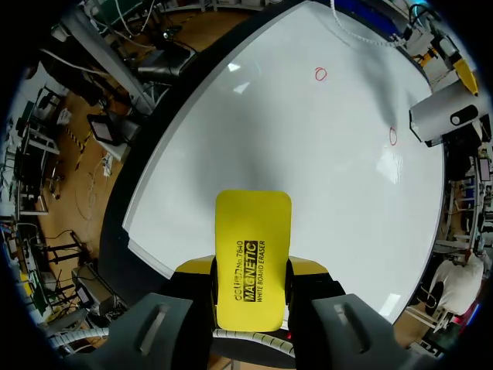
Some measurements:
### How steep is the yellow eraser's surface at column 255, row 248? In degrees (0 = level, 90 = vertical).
9°

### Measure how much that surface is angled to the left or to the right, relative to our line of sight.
right by 4°

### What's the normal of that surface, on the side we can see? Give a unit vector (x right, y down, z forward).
(0.01, -0.27, -0.96)

